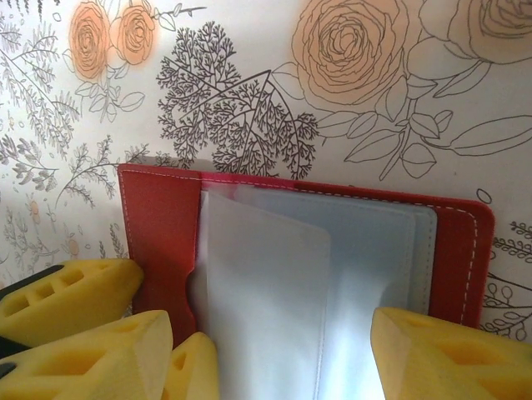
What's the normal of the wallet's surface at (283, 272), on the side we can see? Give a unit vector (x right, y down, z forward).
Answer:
[-0.58, 0.15, -0.80]
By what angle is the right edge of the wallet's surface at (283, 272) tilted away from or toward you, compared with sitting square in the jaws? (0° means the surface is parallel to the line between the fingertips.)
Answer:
Toward by 35 degrees
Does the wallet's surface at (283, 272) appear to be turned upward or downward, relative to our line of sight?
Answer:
Down
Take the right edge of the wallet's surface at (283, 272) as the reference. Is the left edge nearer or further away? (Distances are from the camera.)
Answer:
Further away
